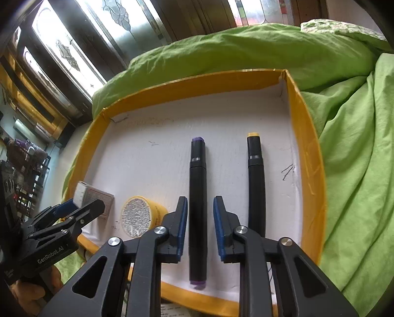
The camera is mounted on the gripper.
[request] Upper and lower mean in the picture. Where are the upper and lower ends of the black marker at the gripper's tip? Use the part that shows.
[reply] 197,137 and 197,287
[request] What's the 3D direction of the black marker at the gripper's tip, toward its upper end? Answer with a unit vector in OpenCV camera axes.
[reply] (0.00, -0.89, 0.45)
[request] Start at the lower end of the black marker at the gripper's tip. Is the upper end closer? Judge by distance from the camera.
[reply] Nope
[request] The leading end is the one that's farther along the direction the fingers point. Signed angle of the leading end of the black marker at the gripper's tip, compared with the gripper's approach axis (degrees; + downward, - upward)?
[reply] -50
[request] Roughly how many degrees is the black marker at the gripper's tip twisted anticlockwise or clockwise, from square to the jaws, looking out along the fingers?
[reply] 0 deg
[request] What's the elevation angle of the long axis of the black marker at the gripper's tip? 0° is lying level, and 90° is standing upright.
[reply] 1 deg
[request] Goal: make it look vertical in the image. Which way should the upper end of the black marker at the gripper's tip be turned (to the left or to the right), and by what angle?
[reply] 0 deg
